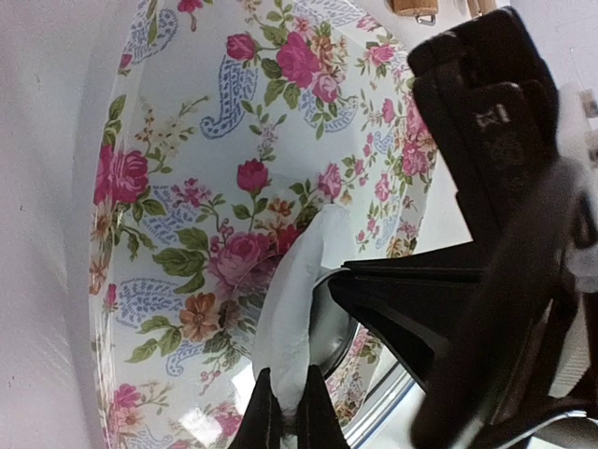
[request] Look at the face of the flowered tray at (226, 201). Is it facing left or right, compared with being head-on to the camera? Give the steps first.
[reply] Normal (right, down, forward): [0.67, 0.25, -0.70]
Result: right
